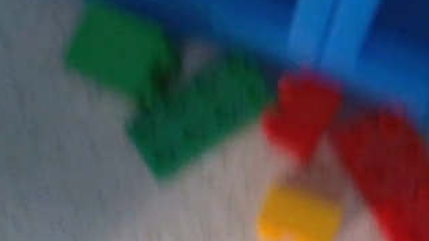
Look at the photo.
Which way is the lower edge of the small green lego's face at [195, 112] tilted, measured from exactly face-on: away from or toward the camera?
toward
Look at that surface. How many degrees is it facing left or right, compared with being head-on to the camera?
left by 13 degrees
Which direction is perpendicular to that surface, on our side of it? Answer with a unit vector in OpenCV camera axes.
[-0.19, -0.16, -0.97]
